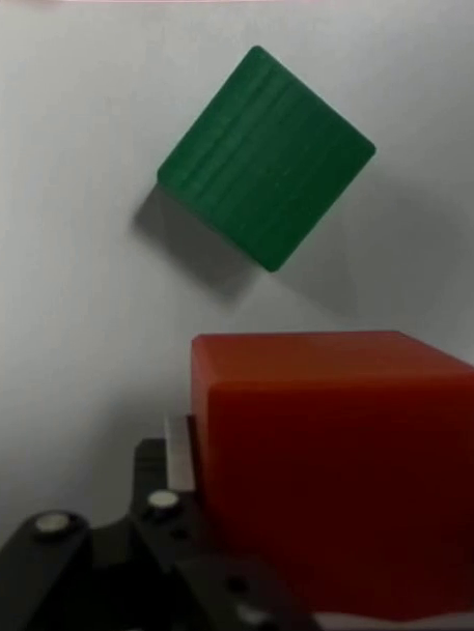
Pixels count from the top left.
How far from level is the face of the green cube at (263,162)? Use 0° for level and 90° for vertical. 0°.
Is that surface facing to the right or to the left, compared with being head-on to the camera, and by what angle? 6° right.
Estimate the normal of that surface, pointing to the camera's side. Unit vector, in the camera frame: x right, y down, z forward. [0.08, 0.12, -0.99]
